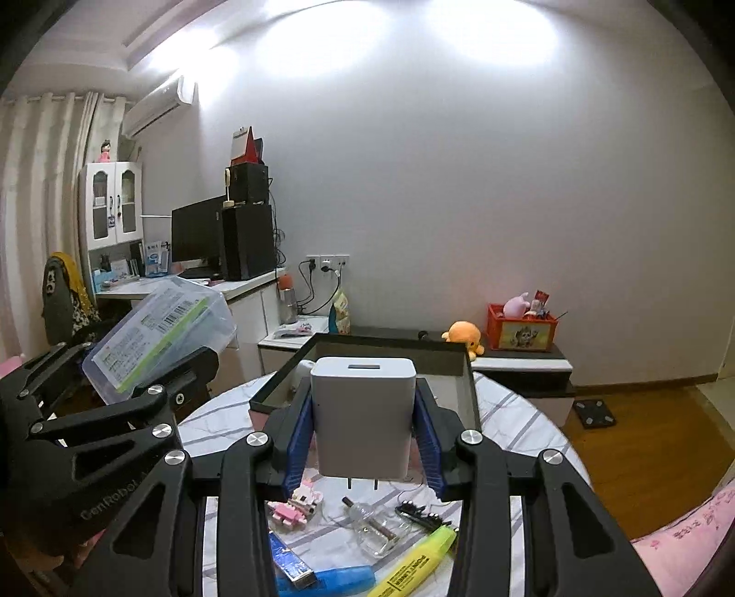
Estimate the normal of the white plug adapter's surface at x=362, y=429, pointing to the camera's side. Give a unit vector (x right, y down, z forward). (-0.05, 0.11, -0.99)
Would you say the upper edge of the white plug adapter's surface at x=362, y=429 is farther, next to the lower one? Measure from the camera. No.
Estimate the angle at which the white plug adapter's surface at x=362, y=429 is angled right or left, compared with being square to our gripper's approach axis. 4 deg left.
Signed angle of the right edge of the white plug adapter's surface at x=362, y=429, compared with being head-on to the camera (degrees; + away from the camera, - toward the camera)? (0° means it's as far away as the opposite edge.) -5
